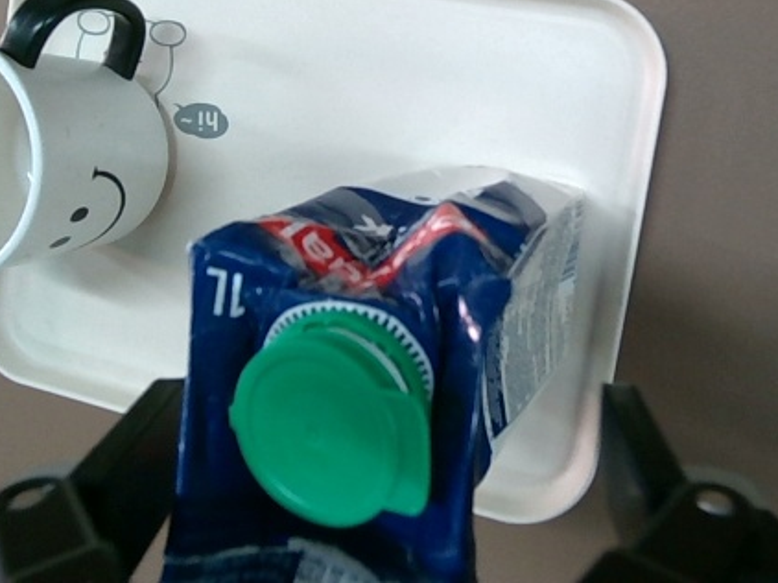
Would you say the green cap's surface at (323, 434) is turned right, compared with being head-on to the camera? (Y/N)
N
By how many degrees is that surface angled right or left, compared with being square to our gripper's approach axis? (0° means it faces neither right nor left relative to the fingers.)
15° left
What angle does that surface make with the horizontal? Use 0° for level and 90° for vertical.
2°
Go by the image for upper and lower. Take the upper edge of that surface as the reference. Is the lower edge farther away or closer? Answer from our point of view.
farther away
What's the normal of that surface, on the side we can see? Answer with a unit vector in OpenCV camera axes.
x=-0.34, y=0.19, z=-0.92
